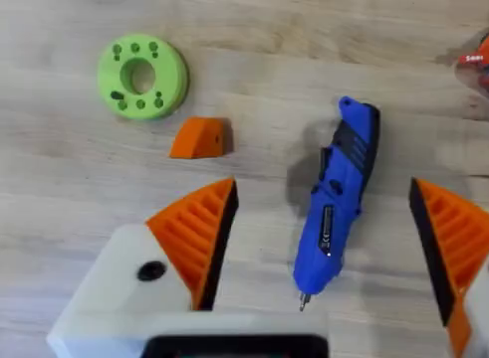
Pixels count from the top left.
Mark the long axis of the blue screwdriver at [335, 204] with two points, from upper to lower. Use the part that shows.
[366, 102] and [302, 311]
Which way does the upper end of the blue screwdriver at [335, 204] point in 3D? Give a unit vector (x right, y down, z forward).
(0.27, -0.95, -0.11)
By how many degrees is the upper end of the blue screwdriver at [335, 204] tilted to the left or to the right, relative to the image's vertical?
17 deg to the right
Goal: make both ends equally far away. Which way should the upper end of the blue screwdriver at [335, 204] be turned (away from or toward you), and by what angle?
Turn it 7 deg away from me
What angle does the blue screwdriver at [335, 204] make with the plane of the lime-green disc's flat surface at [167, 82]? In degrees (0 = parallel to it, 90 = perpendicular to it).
3 deg
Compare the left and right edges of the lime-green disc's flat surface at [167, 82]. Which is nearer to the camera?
The right edge
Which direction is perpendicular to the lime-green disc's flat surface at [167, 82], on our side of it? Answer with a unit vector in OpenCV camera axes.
(-0.25, 0.09, -0.96)
